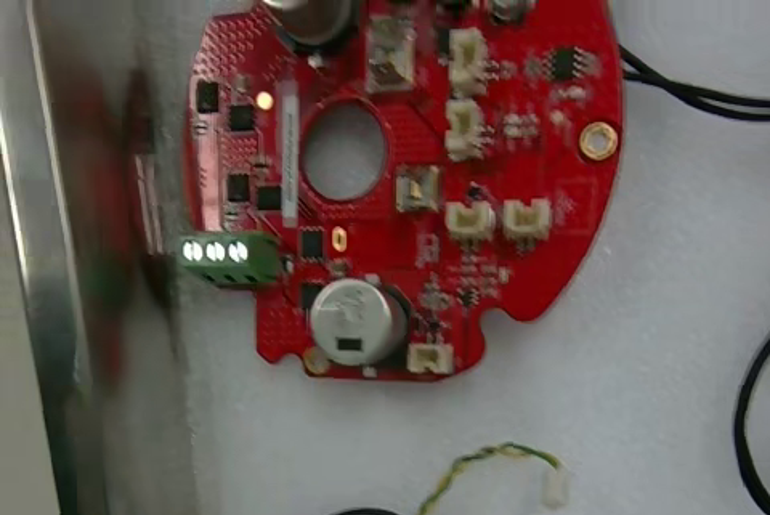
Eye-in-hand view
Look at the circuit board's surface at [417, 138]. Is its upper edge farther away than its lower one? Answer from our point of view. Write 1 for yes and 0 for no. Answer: 1
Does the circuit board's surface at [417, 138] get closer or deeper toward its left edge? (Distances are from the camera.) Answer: Deeper.
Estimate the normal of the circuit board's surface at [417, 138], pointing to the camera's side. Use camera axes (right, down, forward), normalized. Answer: [-0.24, -0.13, -0.96]
